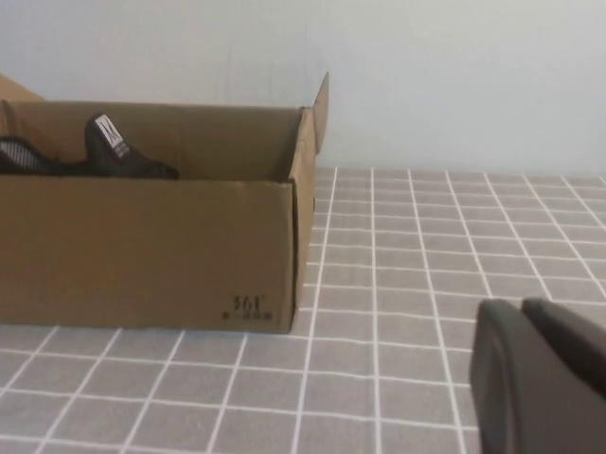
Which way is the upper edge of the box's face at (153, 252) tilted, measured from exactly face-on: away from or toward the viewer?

toward

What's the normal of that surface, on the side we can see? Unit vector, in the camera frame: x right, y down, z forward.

[-0.05, 0.50, -0.87]

